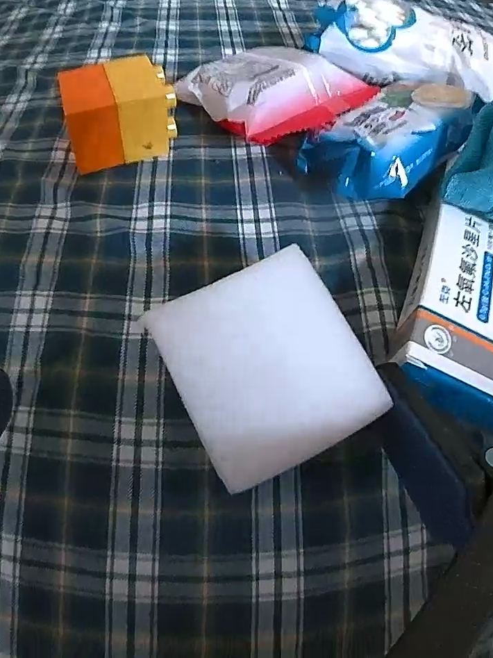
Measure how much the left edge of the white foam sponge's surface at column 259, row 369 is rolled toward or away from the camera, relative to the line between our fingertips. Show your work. Normal (right, down, forward): x=0.05, y=-0.36, z=-0.93
Line between the fingertips: x=0.99, y=-0.01, z=0.14
Result: 4° away from the camera
